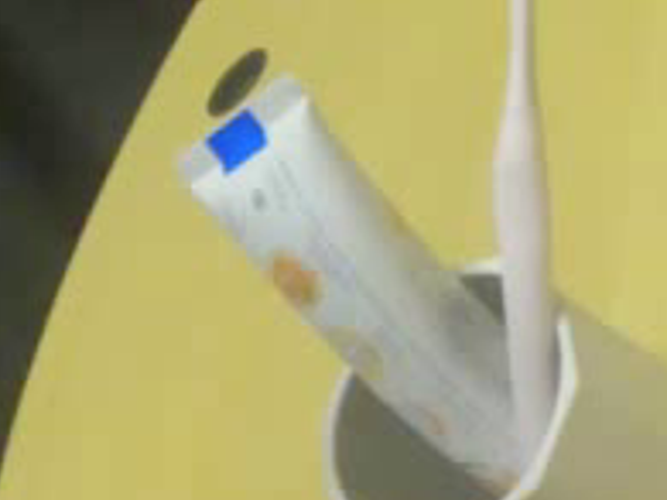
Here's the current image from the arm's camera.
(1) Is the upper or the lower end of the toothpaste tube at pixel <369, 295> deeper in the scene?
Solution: the lower end
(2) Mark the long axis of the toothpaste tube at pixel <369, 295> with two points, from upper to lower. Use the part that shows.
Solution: <221, 112> and <534, 466>
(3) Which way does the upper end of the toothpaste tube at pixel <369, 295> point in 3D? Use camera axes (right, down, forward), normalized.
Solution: [-0.59, -0.74, -0.31]
